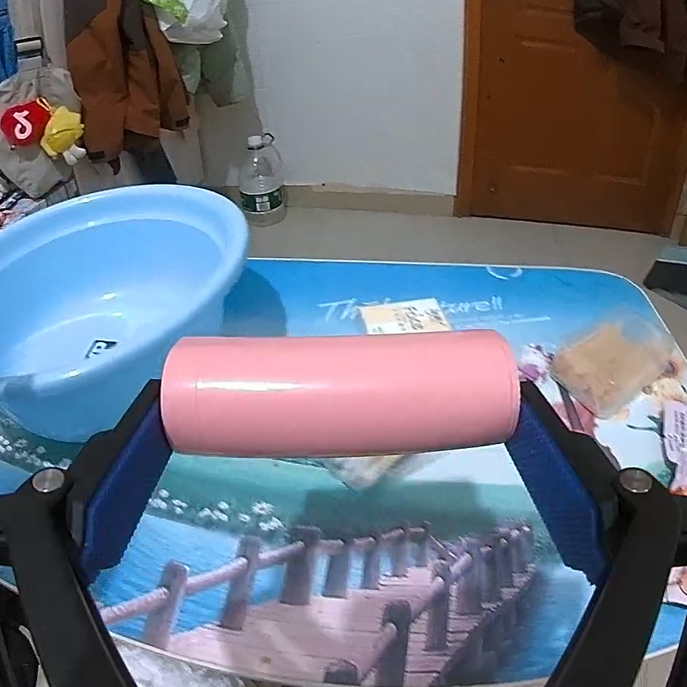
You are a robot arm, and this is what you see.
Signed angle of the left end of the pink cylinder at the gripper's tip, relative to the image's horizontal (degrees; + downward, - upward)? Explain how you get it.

Ends: left (161, 401); right (518, 382)
Result: 3

